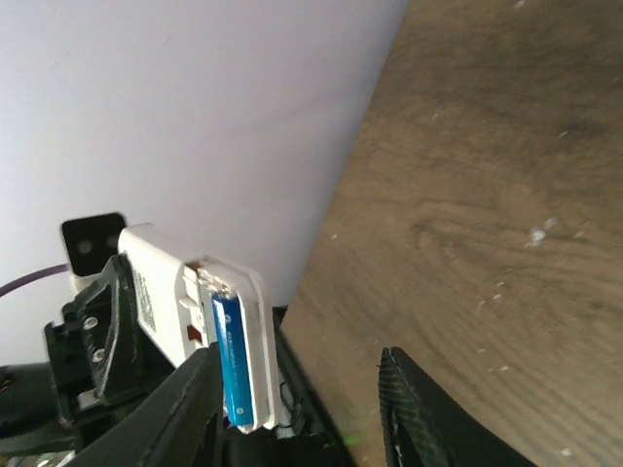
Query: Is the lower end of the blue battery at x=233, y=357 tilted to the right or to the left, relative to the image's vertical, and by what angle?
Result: 7° right
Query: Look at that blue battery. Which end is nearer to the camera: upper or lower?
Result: upper
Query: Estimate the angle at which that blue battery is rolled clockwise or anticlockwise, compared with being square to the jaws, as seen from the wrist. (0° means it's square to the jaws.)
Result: 4° anticlockwise
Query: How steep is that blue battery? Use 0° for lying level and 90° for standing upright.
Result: 20°
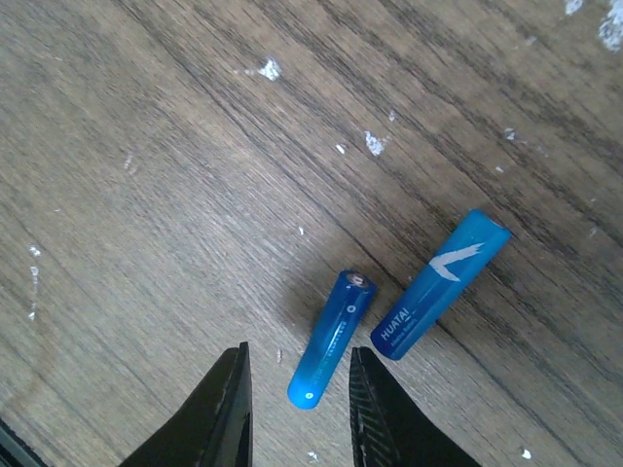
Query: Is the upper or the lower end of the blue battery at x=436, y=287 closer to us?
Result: upper
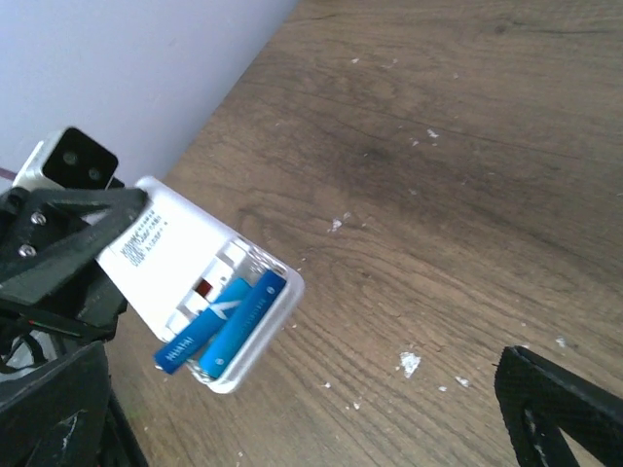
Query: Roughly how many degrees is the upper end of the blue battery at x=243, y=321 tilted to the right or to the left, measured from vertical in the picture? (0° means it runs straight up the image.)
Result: 35° right
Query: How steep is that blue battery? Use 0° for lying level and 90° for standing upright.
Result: 5°
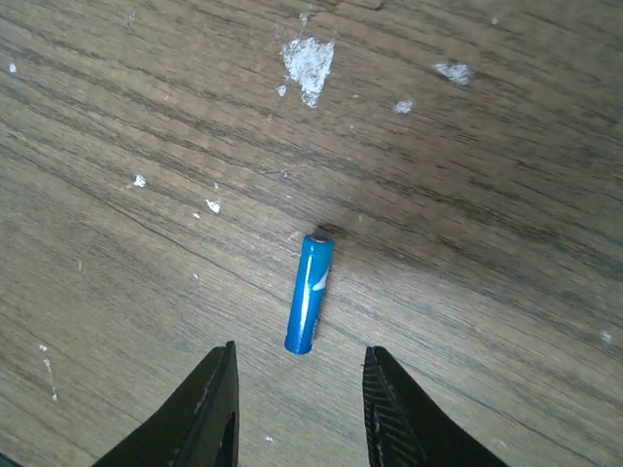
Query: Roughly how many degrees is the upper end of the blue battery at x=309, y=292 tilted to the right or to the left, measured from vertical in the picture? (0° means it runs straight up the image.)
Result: 10° right
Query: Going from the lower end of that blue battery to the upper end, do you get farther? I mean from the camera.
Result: no
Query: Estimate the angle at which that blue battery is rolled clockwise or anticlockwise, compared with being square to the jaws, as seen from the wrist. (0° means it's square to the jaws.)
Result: 9° clockwise
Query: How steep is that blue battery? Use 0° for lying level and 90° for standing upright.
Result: 0°
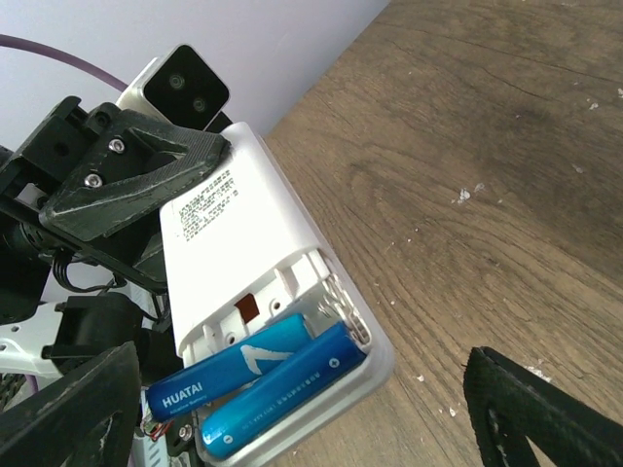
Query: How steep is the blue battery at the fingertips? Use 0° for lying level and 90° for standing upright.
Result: 22°
